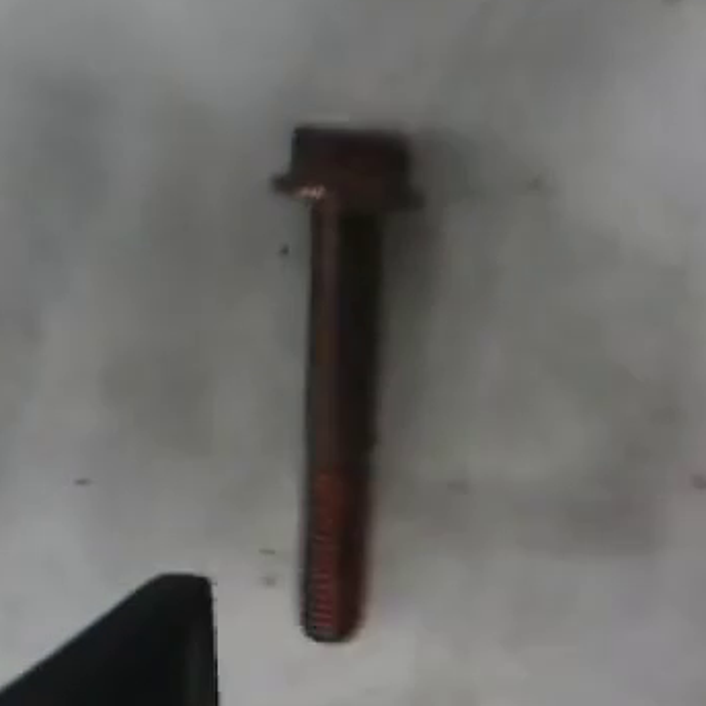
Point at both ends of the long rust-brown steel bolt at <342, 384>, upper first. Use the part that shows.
<355, 128> and <327, 641>
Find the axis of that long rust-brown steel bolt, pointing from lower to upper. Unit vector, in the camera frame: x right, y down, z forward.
[0.06, -0.97, -0.22]
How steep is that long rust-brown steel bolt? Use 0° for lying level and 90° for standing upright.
6°
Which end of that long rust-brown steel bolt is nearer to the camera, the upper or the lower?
upper
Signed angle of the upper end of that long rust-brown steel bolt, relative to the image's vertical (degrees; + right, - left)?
3
